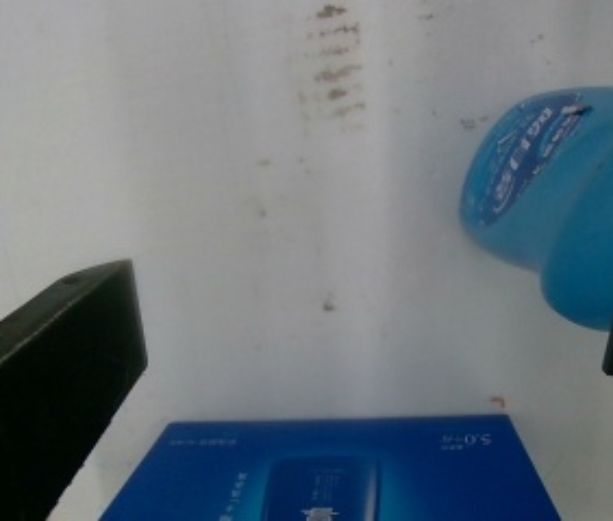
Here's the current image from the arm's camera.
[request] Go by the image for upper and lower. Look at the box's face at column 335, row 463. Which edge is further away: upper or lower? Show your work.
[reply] Normal (right, down, forward): [-0.09, -0.97, -0.24]
Result: upper
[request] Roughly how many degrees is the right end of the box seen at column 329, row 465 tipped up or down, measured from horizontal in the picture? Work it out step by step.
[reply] Ends: right column 547, row 462; left column 111, row 467
Result: up by 1°
